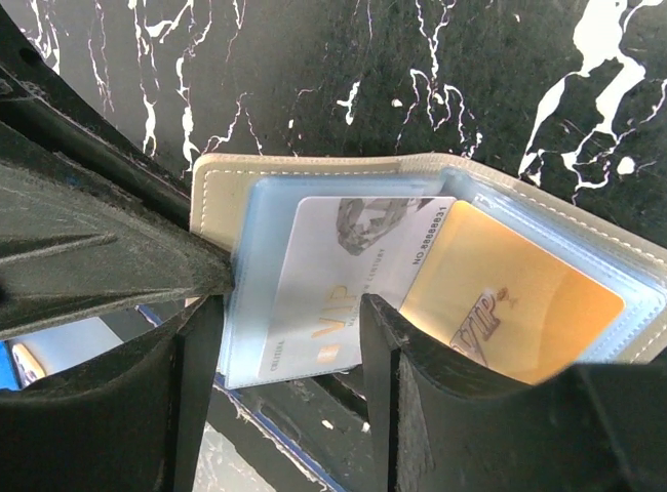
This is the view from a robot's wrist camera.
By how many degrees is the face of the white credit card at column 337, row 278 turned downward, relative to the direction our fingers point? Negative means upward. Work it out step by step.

Normal (right, down, forward): x=0.39, y=0.61, z=-0.69
Fingers: x=-0.04, y=-0.76, z=0.65
Result: -8

